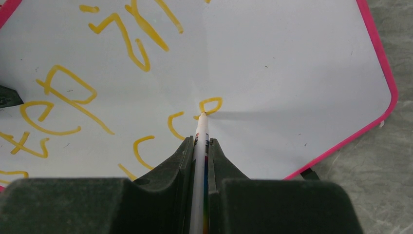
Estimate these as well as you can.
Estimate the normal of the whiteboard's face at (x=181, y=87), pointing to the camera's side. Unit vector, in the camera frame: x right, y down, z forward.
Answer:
x=0.07, y=0.50, z=-0.86
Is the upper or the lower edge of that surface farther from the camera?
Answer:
lower
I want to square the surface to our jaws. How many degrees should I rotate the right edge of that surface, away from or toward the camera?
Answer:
turn it 5° toward the camera
